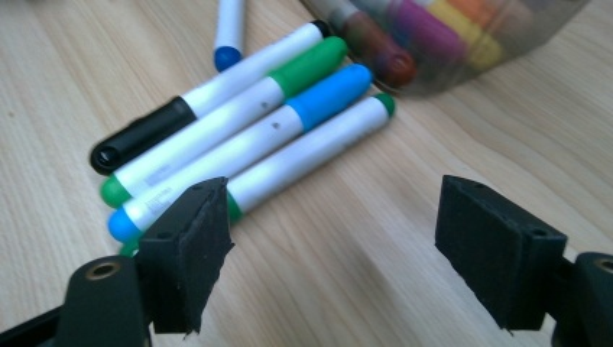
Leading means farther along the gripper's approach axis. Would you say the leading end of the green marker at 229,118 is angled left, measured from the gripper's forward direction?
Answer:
no
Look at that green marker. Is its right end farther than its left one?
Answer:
yes
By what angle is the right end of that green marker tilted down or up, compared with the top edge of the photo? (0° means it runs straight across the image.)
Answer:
33 degrees up
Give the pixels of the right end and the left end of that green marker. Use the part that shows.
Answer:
345,44 and 103,200
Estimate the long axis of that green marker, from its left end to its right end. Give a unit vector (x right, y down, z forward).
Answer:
[0.75, -0.58, 0.31]
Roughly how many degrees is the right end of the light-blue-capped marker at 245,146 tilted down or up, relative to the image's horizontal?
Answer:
31 degrees up
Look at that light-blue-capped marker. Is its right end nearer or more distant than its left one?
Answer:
more distant
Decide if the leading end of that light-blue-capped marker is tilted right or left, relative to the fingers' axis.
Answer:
right
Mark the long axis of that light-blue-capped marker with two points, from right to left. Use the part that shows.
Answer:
370,72 and 107,229
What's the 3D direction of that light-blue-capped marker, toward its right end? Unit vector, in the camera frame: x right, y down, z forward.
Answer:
[0.80, -0.53, 0.29]
